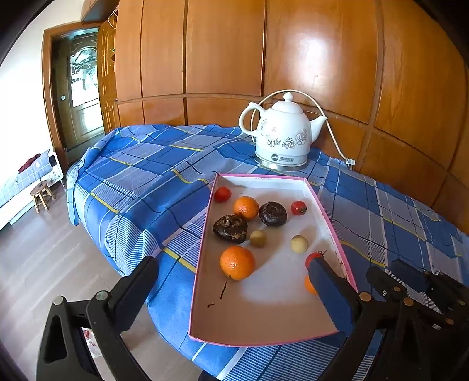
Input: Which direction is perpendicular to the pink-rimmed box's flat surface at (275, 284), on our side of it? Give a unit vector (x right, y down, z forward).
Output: [0.03, -0.83, -0.56]
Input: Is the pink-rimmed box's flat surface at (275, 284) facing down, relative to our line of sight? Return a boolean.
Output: False
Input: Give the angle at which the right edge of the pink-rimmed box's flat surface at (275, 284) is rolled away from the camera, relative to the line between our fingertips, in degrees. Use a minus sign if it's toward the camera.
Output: 1
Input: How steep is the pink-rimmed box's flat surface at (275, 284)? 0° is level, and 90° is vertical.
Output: 1 deg.
